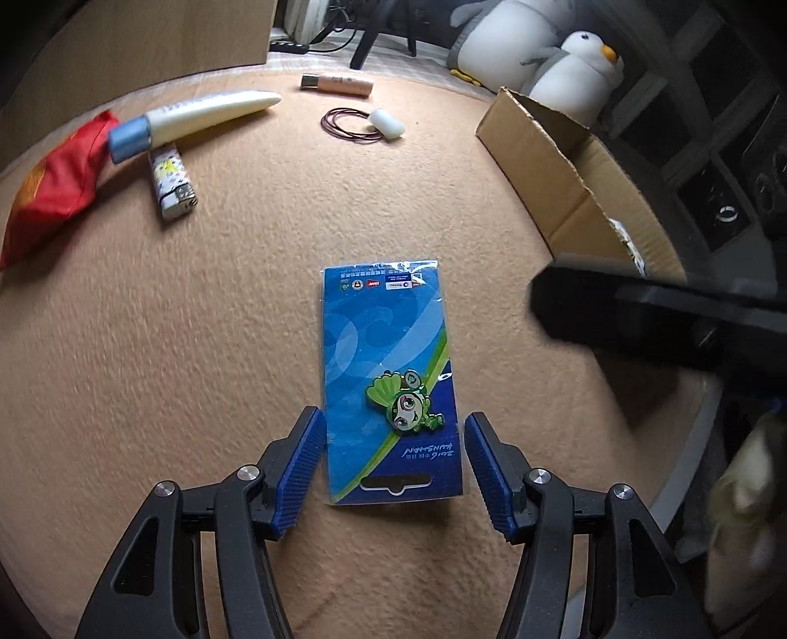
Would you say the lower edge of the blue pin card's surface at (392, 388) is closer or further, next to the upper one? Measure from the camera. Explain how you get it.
Normal (right, down, forward): x=0.02, y=-0.36, z=-0.93
Result: Closer

